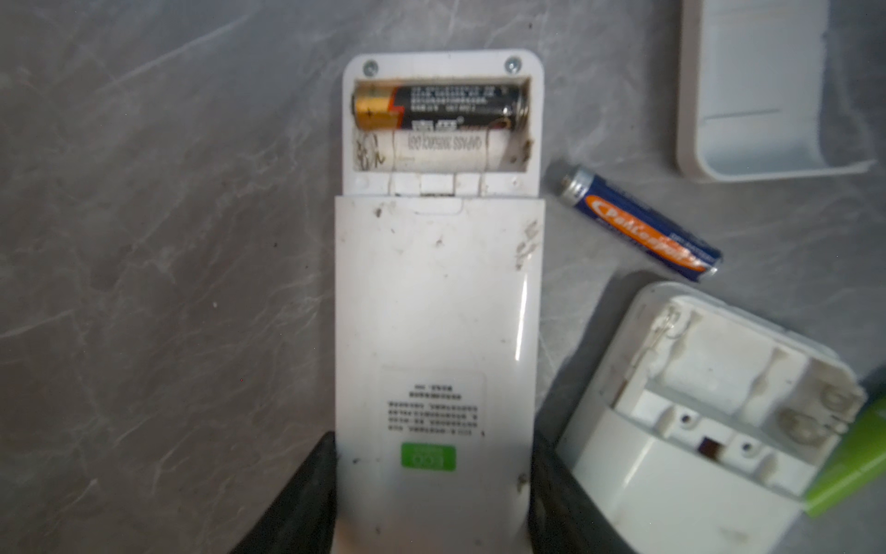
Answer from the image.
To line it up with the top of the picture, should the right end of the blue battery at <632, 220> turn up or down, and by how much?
Turn it 33 degrees up.
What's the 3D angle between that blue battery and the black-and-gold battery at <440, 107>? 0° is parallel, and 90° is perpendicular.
31 degrees.
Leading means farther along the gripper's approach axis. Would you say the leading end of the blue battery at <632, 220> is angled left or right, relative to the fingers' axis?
Left.
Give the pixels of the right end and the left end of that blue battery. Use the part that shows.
<714, 273> and <563, 177>
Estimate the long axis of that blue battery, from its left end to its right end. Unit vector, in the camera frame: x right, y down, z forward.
x=0.85, y=0.53, z=-0.01
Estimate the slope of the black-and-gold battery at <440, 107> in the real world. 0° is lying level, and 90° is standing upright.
5 degrees.
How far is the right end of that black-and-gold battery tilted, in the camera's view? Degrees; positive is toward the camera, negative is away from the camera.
3
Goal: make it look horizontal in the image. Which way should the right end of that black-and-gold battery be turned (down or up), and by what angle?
0 degrees.
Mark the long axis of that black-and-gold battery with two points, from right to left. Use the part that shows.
<529, 107> and <352, 108>
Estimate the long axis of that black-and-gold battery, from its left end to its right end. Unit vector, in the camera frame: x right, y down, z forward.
x=1.00, y=0.02, z=-0.03
